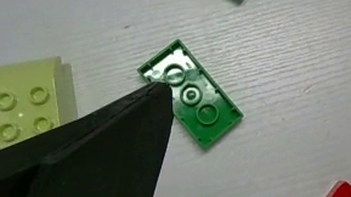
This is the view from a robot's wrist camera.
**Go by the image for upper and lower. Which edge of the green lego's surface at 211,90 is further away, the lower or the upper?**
Upper

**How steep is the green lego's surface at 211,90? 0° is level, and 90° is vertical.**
6°

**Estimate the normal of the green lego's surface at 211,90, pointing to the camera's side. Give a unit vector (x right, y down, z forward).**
x=-0.01, y=-0.22, z=-0.98

